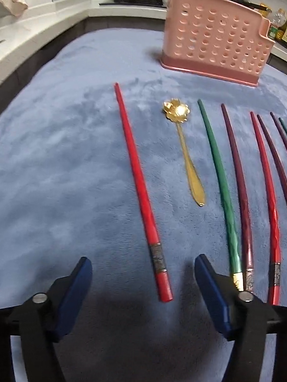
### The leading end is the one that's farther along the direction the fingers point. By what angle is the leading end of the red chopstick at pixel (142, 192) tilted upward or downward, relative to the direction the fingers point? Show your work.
Ends: upper (116, 83); lower (167, 301)
Axis, lower to upper (right, down, forward): (-0.21, -0.87, 0.45)
Fingers: (-0.02, -0.19, 0.98)
Result: up by 51 deg

